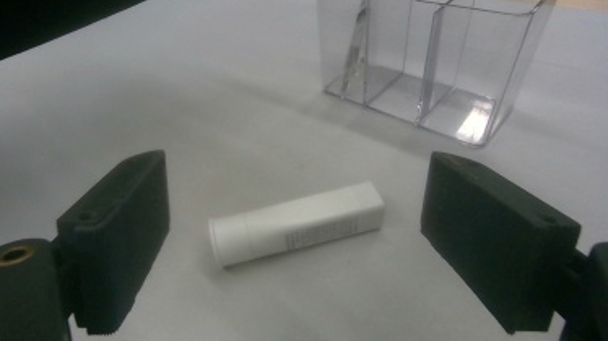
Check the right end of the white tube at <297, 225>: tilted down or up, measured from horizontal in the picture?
Up
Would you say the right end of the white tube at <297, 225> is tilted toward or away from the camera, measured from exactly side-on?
Away
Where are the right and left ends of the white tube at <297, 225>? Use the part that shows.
<383, 203> and <212, 246>
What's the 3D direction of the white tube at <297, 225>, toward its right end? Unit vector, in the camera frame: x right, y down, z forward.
(0.95, -0.23, 0.20)
